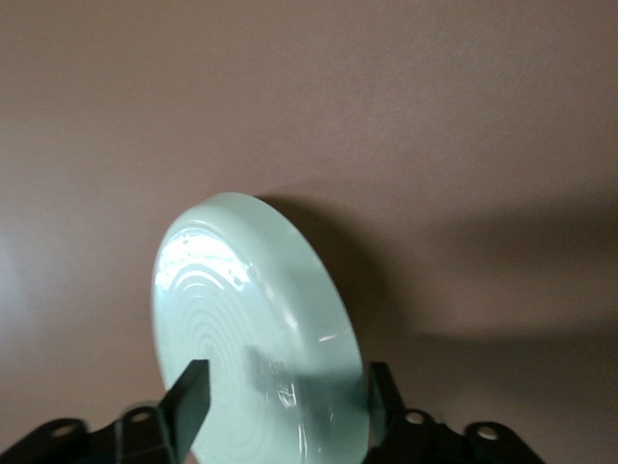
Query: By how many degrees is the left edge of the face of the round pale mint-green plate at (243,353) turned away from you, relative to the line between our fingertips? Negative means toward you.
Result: 40
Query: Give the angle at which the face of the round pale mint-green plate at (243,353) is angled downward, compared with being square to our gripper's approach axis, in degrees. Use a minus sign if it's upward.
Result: 4
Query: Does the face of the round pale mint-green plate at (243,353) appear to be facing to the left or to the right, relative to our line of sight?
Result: To the left.
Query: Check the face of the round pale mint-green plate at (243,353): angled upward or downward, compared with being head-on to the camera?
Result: Downward.
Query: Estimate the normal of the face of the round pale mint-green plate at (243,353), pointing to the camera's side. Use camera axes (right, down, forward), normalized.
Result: x=-0.65, y=0.12, z=-0.75
